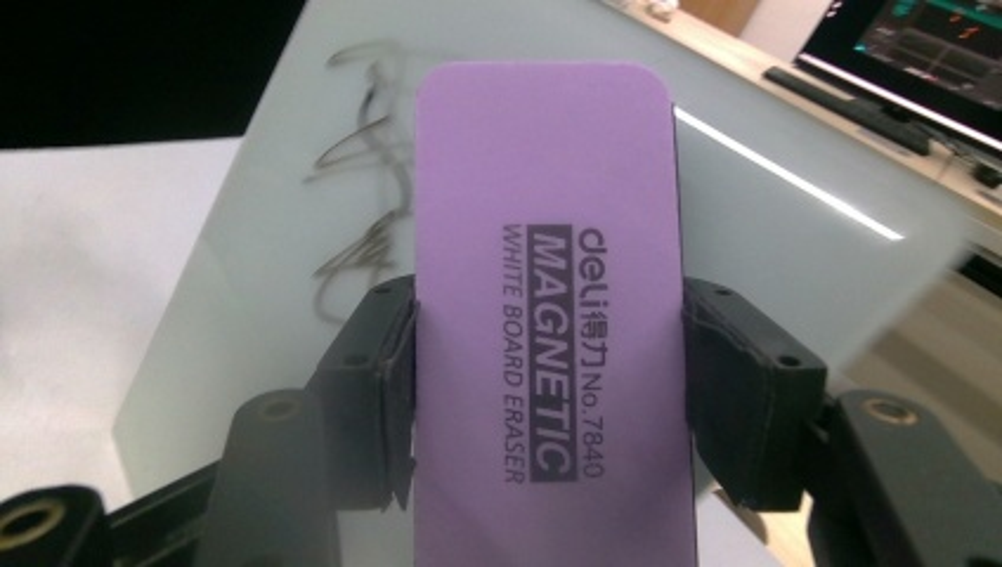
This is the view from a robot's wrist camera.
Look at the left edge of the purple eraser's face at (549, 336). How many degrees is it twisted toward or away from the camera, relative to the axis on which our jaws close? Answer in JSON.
{"direction": "away", "degrees": 3}
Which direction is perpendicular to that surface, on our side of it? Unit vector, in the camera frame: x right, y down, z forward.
(-0.04, -0.08, -1.00)
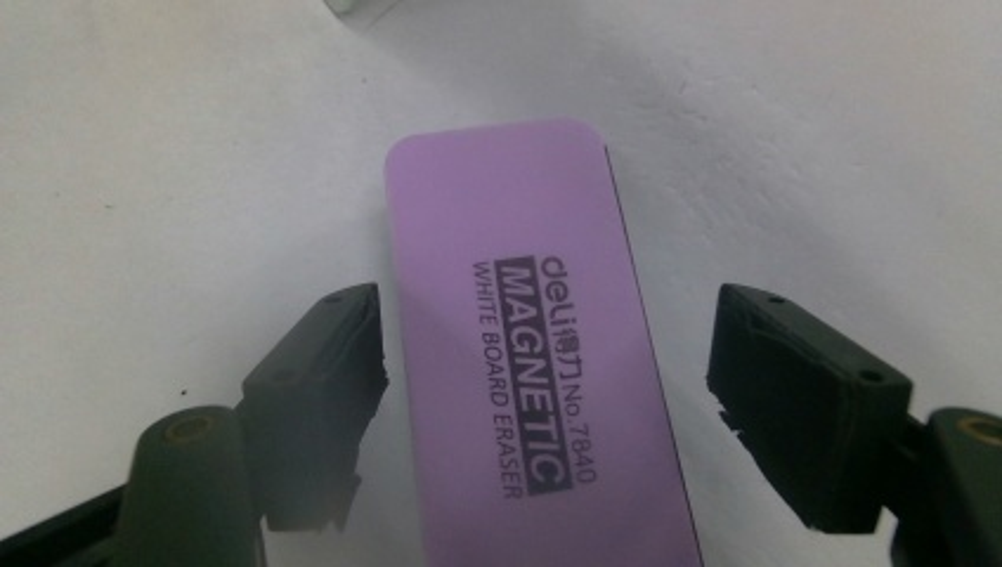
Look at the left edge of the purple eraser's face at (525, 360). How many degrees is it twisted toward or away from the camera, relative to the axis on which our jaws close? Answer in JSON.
{"direction": "toward", "degrees": 1}
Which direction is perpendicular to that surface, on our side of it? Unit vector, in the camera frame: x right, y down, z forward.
(0.02, -0.26, -0.97)
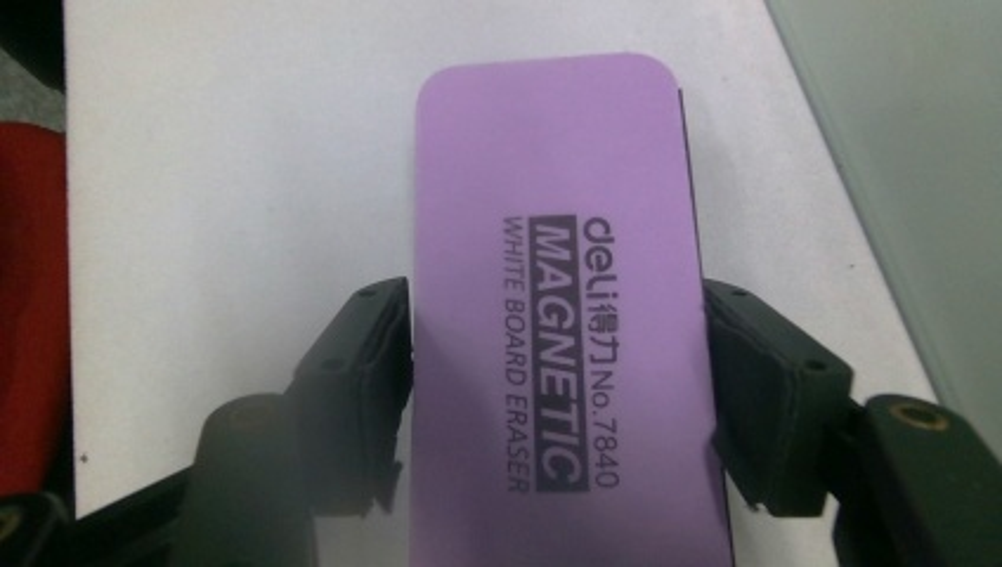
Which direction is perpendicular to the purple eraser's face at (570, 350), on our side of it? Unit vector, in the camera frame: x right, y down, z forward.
(-0.09, -0.19, -0.98)
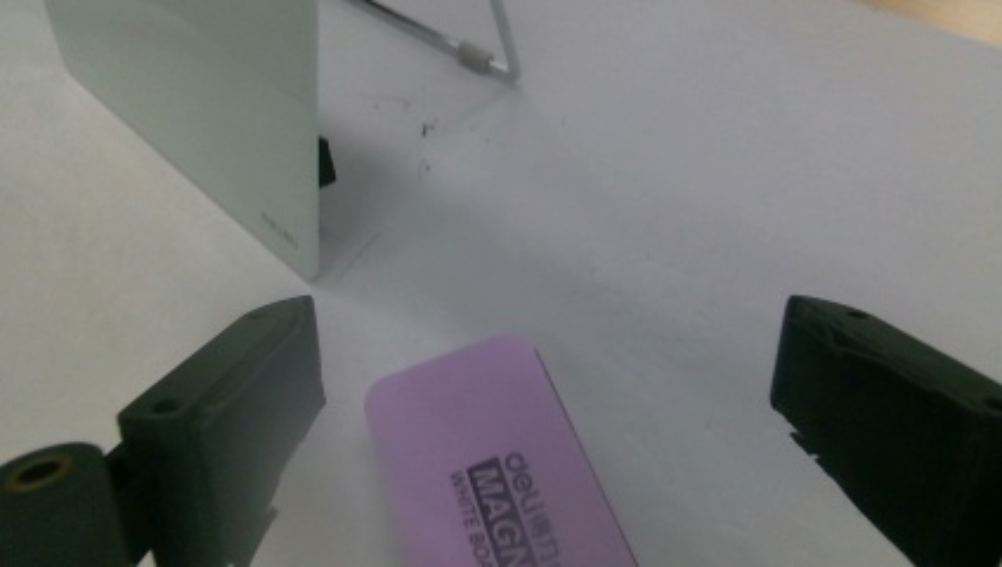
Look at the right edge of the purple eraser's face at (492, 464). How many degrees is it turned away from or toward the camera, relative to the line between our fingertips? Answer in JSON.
{"direction": "toward", "degrees": 3}
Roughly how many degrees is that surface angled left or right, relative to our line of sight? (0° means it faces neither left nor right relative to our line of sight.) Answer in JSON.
{"direction": "left", "degrees": 4}
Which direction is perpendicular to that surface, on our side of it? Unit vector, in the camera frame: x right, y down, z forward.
(-0.05, -0.53, -0.85)
